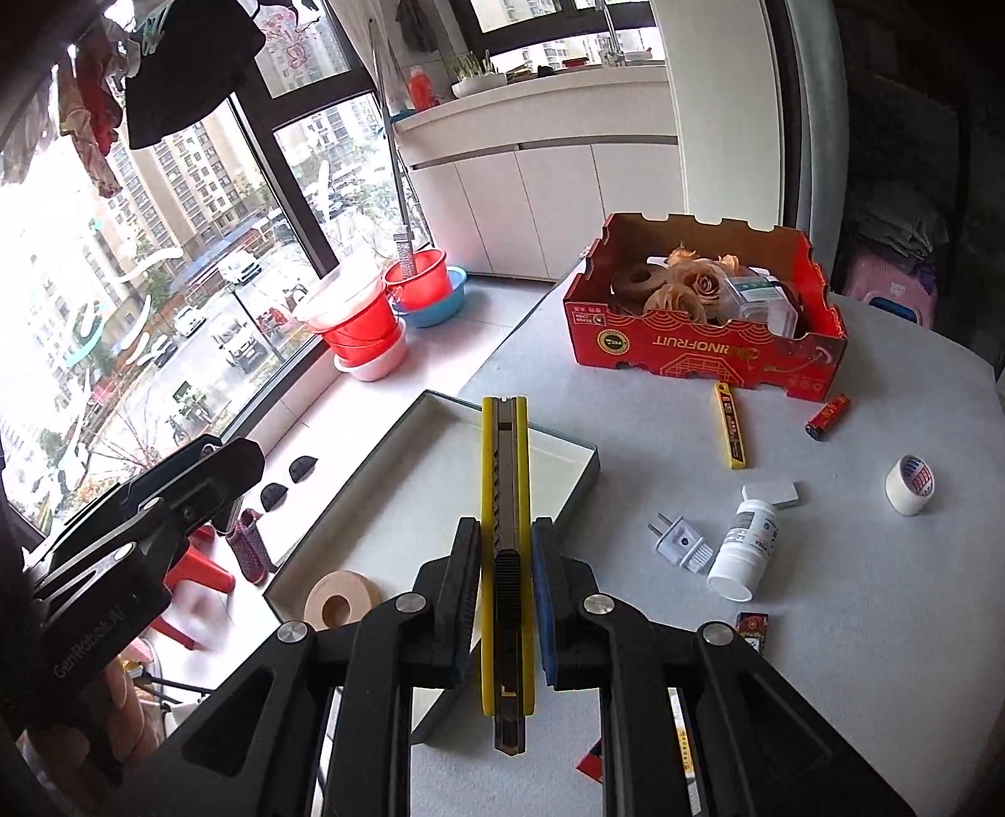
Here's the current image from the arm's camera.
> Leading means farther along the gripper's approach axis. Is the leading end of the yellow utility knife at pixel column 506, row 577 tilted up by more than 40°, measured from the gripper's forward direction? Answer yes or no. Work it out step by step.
Ends: upper column 504, row 396; lower column 509, row 755
Axis, lower to upper (right, down, forward): [-0.01, -0.89, 0.45]
Fingers: [0.01, -0.20, 0.98]
Result: yes
